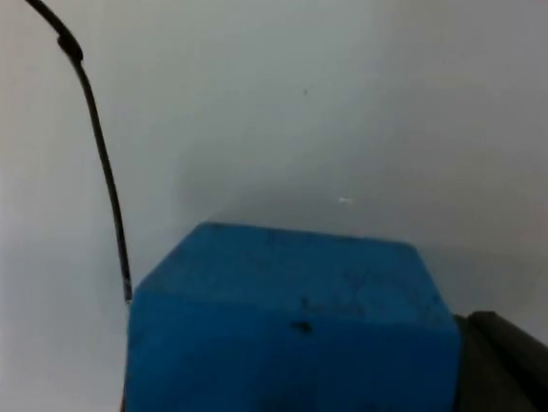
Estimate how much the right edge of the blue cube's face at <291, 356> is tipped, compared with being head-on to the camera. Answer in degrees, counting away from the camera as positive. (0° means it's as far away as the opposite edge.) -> -5
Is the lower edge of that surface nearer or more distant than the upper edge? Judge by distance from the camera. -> More distant
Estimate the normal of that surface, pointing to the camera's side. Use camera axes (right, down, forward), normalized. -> [-0.11, 0.09, -0.99]
